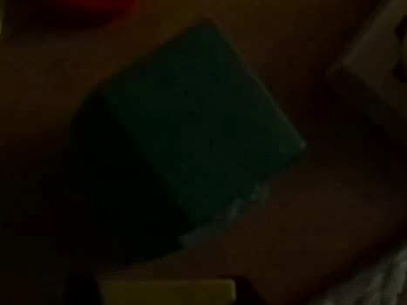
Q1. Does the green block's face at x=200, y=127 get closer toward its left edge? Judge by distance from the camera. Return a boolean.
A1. True

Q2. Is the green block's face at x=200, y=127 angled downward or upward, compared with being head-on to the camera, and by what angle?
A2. 20 degrees upward.

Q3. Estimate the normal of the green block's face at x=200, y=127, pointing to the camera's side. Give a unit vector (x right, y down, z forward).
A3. (0.37, -0.28, -0.89)

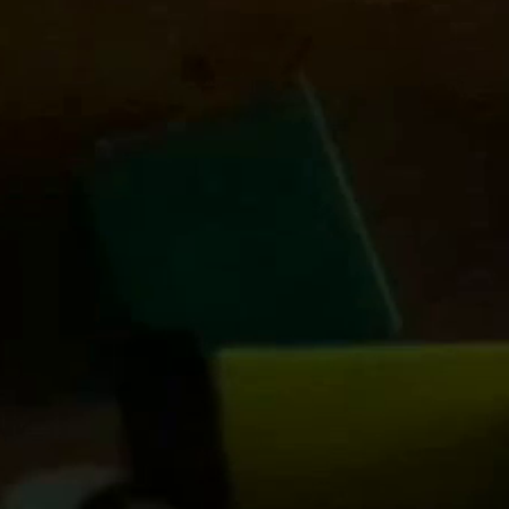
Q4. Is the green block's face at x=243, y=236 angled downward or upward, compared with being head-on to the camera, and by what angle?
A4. 2 degrees upward.

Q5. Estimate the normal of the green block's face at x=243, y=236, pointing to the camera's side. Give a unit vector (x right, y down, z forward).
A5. (0.19, -0.03, -0.98)

